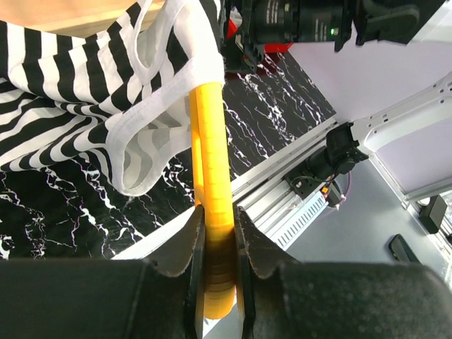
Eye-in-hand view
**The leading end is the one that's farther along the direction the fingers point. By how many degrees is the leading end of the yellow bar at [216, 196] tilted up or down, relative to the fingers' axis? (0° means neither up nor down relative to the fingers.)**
Up by 44°

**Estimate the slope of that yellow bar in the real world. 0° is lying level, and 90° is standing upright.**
26°

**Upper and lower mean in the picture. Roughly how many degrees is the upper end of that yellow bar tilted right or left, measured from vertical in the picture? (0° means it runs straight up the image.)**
Left by 3°

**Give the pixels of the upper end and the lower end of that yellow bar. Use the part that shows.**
[210, 83] and [224, 317]

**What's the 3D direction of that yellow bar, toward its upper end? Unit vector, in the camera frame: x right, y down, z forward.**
(-0.06, -1.00, -0.05)

